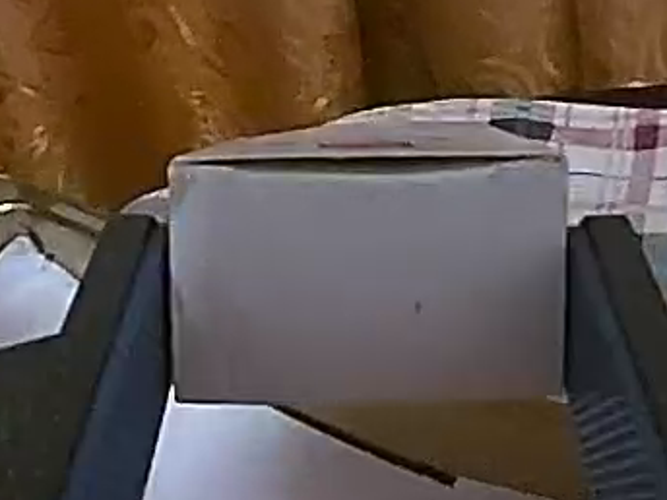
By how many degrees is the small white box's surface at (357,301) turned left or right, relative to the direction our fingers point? left by 7 deg
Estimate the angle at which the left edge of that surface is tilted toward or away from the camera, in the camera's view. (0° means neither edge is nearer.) away from the camera by 8 deg
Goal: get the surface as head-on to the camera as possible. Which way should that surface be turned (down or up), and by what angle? turn it up by 24 deg
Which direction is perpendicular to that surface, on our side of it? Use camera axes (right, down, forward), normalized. x=-0.14, y=0.37, z=-0.92
